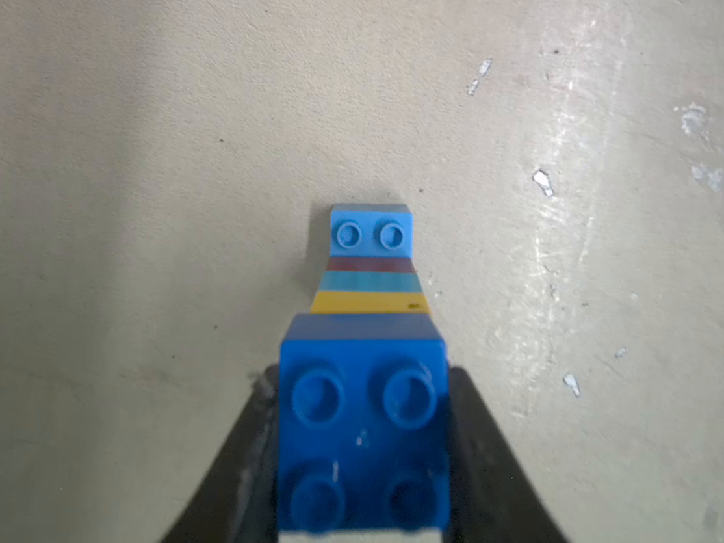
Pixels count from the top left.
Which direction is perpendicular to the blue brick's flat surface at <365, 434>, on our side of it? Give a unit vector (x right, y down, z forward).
(0.04, 0.06, -1.00)

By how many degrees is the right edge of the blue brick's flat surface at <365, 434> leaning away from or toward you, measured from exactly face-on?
3 degrees away from me.

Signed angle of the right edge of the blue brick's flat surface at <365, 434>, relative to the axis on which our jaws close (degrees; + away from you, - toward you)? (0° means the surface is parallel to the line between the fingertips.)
4

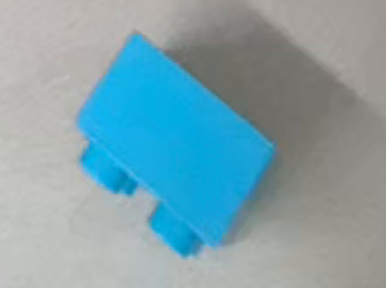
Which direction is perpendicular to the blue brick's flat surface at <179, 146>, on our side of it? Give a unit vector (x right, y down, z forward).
(-0.10, -0.08, -0.99)

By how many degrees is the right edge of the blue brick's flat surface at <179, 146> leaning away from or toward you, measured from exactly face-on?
6 degrees toward me.

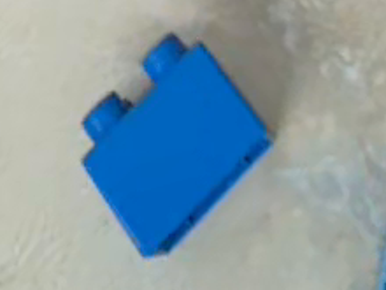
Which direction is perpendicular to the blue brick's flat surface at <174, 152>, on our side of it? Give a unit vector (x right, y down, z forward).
(-0.11, -0.05, -0.99)

